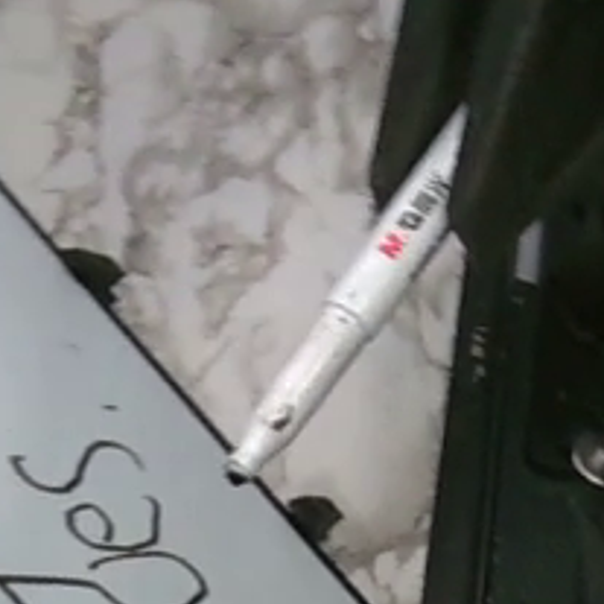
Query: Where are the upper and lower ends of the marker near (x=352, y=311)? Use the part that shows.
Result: (x=480, y=122) and (x=237, y=483)
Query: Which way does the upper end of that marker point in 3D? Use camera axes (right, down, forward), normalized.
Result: (0.55, -0.78, 0.29)
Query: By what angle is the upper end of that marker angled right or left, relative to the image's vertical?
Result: 34° right
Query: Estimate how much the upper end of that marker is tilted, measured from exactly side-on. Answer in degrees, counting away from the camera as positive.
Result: 18
